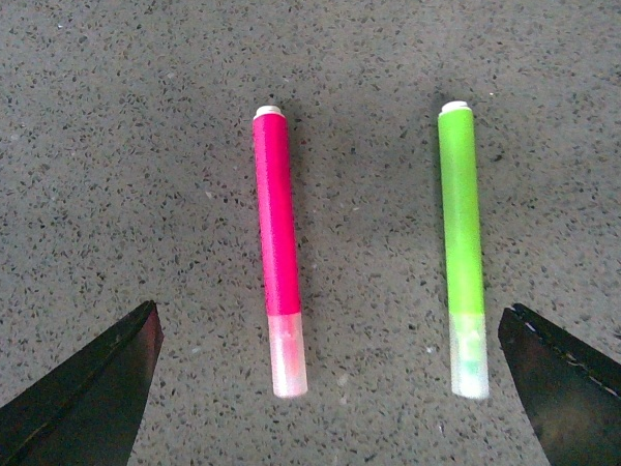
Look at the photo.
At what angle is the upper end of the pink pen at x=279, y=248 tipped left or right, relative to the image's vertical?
4 degrees left.
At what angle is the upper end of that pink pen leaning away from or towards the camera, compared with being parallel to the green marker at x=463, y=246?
3 degrees away.
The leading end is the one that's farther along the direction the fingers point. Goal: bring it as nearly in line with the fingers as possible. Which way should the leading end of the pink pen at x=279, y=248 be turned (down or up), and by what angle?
Turn it 51 degrees down.
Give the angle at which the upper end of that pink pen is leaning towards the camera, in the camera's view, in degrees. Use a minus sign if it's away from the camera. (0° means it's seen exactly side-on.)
-6
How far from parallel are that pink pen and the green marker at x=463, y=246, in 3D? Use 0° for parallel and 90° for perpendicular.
4 degrees.
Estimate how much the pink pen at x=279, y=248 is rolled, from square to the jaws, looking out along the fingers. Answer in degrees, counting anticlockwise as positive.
7
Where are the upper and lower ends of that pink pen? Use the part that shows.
x=268, y=105 and x=290, y=397
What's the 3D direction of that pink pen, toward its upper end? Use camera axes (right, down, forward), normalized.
[-0.08, -0.99, 0.12]
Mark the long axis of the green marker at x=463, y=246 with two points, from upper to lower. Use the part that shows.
x=454, y=101 and x=471, y=398
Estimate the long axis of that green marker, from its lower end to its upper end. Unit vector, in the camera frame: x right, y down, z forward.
[-0.02, -1.00, 0.08]
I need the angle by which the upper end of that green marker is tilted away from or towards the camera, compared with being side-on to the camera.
3 degrees away.
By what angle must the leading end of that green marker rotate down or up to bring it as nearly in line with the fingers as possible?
Turn it 54 degrees down.
